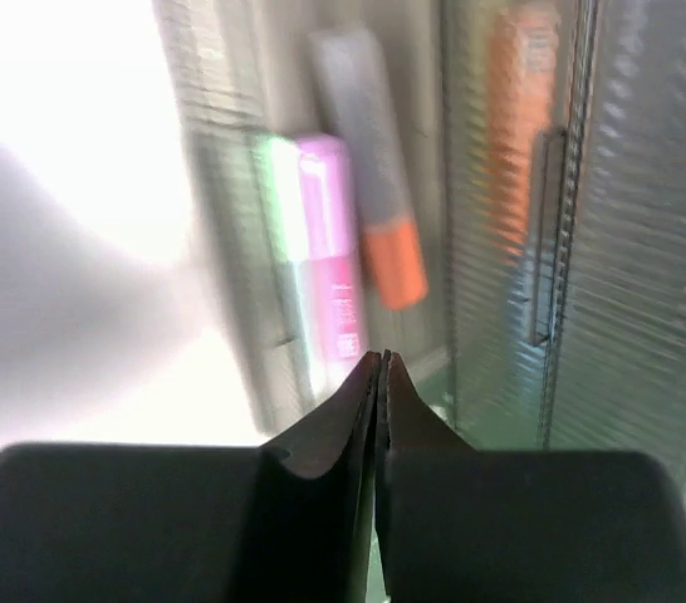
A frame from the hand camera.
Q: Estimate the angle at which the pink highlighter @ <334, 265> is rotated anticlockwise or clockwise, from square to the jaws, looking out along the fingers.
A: 2° anticlockwise
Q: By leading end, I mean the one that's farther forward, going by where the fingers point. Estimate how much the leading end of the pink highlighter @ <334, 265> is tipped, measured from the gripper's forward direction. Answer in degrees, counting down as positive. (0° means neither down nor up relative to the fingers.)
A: -69
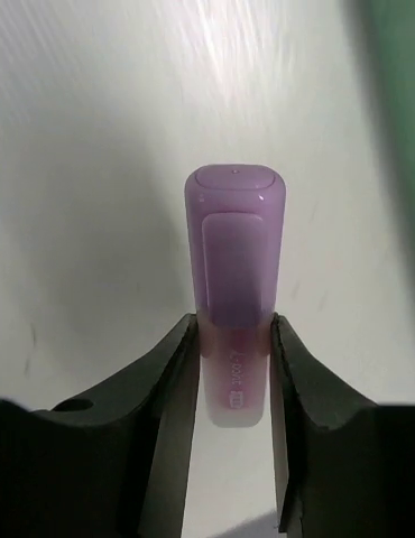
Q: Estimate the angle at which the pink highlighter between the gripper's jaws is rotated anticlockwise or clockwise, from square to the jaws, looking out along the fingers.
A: 1° clockwise
